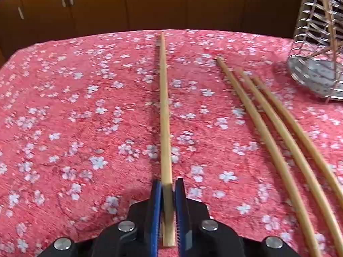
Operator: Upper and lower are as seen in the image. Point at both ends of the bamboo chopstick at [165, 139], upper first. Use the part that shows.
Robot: [161, 32] and [169, 246]
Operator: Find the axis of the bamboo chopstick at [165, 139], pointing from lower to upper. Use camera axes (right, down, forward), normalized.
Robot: [-0.05, -0.77, 0.64]
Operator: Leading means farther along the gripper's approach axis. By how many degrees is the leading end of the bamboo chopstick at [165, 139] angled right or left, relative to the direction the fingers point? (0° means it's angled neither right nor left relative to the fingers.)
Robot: left by 2 degrees
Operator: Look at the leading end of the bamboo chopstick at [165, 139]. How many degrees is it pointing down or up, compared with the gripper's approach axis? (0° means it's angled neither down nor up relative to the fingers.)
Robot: up by 36 degrees
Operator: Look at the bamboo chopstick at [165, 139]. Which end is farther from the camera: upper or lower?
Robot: the upper end
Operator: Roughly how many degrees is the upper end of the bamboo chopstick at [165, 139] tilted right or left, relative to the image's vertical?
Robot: left by 2 degrees
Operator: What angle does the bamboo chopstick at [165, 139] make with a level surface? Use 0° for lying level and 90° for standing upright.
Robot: 0 degrees
